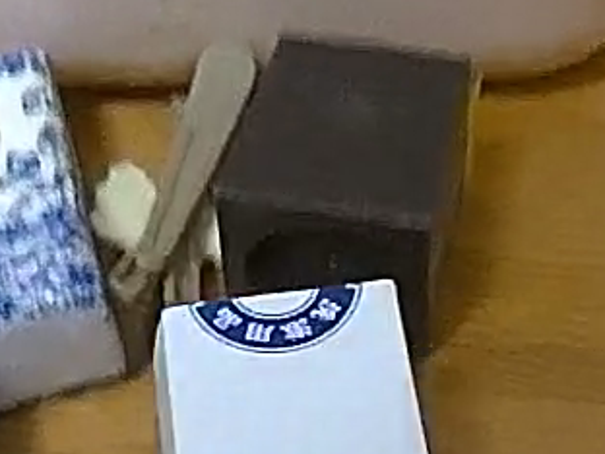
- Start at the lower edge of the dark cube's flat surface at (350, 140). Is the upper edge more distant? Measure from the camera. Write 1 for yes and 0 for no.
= 1
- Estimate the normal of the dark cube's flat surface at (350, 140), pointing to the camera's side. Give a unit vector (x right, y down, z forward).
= x=-0.01, y=-0.70, z=-0.71
